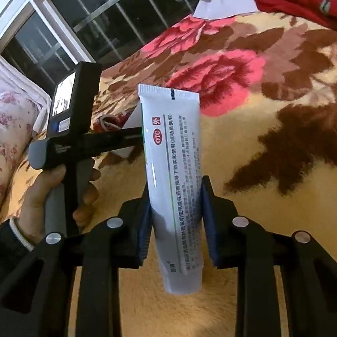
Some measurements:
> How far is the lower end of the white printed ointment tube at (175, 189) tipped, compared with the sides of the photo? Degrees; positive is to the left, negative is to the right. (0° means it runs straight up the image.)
-4
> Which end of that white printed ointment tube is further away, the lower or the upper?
the lower end
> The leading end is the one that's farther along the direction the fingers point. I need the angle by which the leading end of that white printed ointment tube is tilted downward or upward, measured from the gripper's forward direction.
73° upward
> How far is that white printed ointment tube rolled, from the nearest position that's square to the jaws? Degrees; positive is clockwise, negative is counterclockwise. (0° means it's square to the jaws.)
-4
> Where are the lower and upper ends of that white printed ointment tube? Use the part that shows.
(183, 294) and (168, 81)
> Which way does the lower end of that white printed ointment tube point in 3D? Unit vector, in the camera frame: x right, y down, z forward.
(0.06, 0.99, 0.12)
